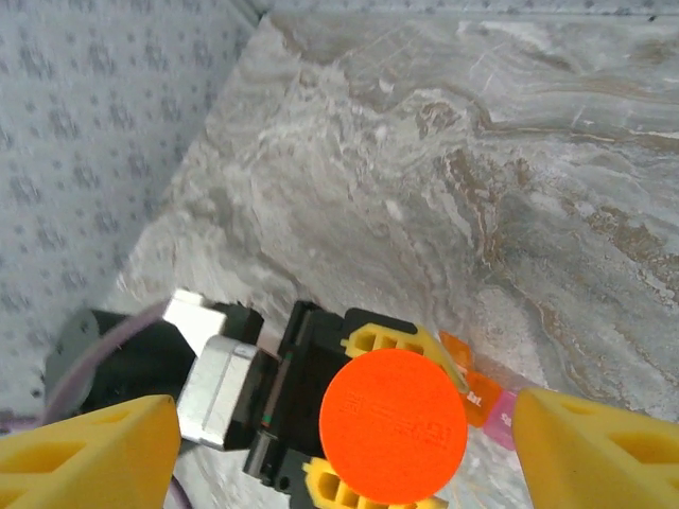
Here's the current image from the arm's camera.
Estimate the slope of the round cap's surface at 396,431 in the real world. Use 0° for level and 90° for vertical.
22°.

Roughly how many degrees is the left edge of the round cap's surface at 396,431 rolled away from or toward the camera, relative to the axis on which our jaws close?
7° away.

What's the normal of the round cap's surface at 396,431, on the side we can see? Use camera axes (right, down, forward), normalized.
(-0.15, -0.38, -0.91)

